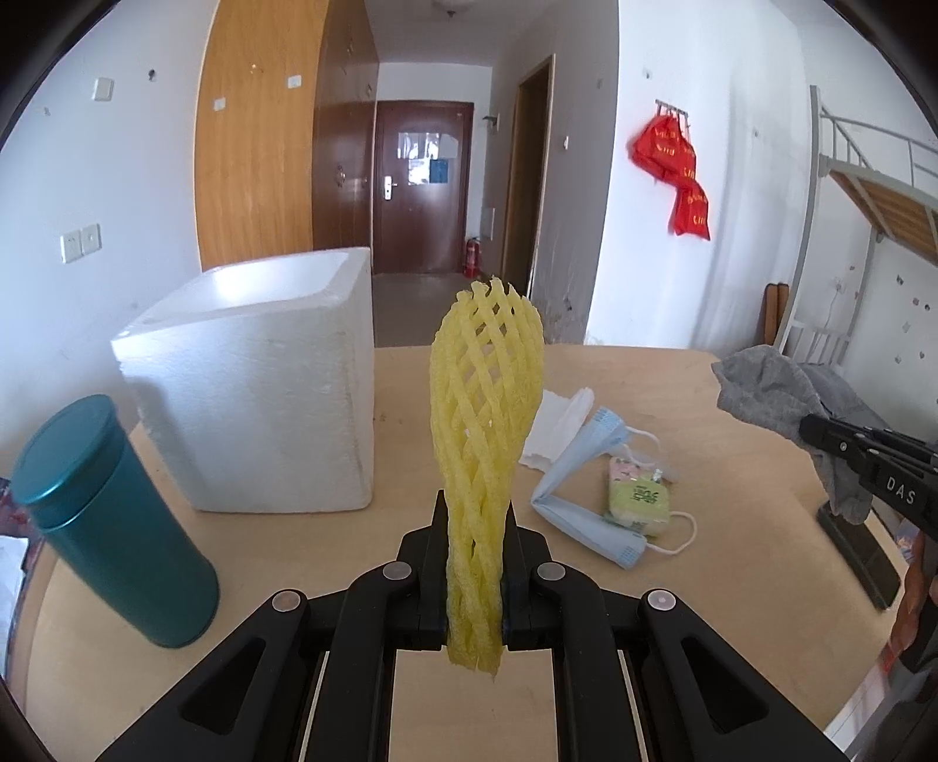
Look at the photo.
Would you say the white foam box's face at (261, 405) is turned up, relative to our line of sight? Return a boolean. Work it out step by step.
Normal (right, down, forward): (0.19, 0.51, -0.84)
Result: False
